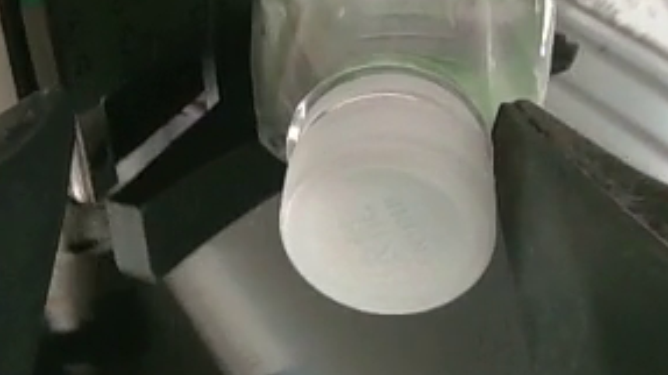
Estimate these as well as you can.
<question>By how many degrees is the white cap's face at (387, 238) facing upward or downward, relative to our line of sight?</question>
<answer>34° downward.</answer>
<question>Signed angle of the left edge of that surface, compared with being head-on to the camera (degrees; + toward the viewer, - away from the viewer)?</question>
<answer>-5</answer>
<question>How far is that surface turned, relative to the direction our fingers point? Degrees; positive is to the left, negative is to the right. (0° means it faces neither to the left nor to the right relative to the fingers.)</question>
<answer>10</answer>
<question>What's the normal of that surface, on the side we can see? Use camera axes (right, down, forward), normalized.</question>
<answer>(-0.12, 0.52, -0.85)</answer>
